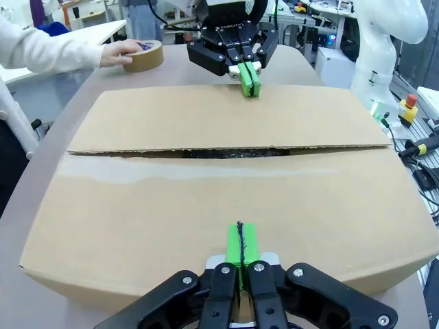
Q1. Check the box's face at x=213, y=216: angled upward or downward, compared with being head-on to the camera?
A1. Up

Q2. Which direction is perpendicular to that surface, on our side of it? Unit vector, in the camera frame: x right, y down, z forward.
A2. x=0.00, y=-0.73, z=-0.69

